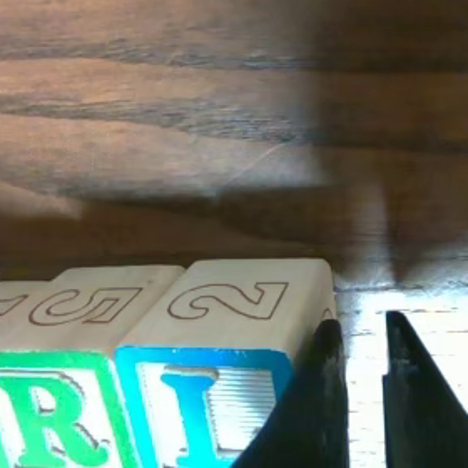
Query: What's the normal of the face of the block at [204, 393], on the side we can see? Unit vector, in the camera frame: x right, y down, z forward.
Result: [-0.32, 0.38, -0.87]
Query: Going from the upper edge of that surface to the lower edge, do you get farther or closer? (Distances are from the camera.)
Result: farther
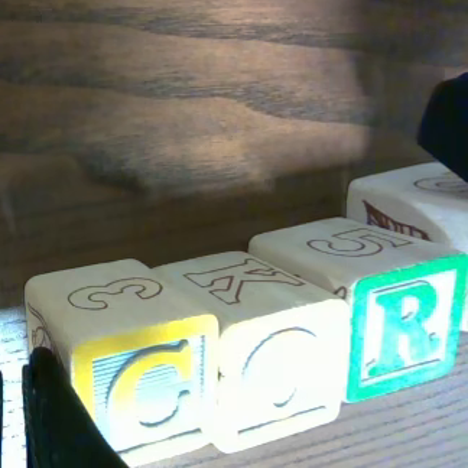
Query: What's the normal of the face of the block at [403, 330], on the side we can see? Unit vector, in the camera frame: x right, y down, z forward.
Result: [0.61, 0.24, -0.76]
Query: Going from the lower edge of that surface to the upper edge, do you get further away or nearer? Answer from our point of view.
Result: nearer
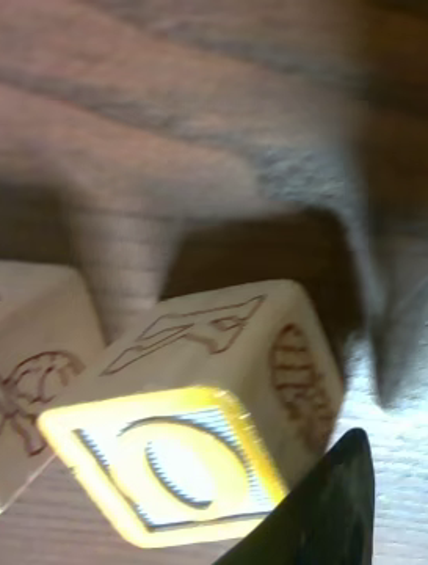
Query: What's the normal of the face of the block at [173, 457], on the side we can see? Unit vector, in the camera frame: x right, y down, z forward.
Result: [-0.41, 0.44, -0.80]
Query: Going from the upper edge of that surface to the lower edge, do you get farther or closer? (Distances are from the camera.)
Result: farther
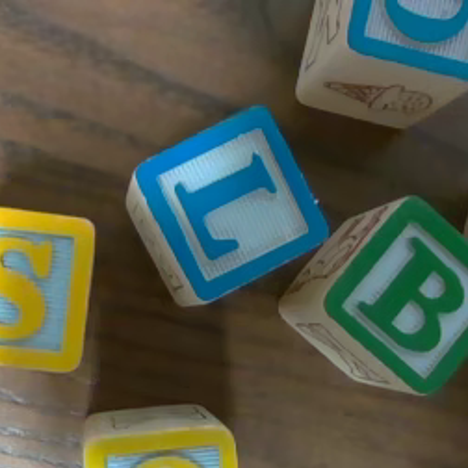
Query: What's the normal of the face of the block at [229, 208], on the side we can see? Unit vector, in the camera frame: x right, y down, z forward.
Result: [0.24, -0.13, -0.96]
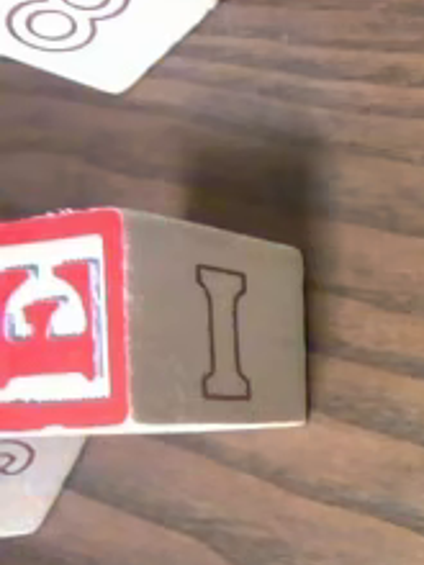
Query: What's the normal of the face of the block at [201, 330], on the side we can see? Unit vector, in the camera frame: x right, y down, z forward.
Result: [0.66, -0.10, -0.75]
